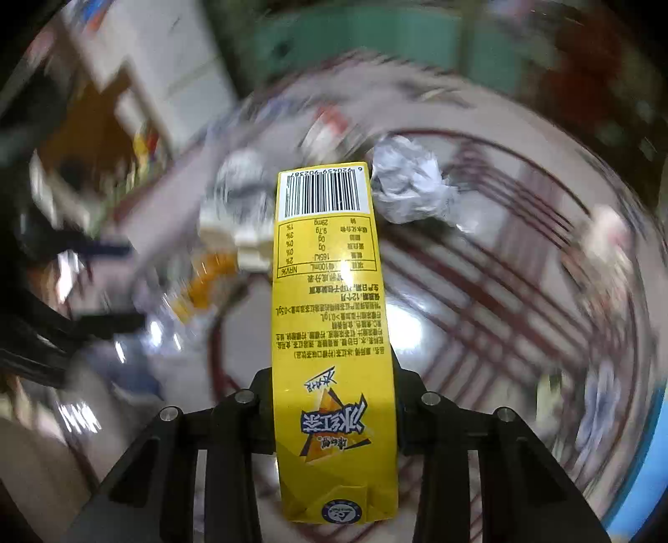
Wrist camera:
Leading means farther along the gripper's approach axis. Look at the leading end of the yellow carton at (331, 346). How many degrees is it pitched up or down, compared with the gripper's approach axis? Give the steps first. Ends: upper (325, 162); lower (338, 526)
Axis, lower to upper (right, down, forward): x=-0.04, y=-0.92, z=0.39
Fingers: x=0.00, y=-0.22, z=0.98
Result: up by 55°
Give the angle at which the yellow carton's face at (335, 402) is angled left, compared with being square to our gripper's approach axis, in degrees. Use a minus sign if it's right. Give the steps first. Normal (right, down, forward): x=-0.04, y=-0.41, z=-0.91
Fingers: x=0.00, y=-0.22, z=0.98
Result: 3
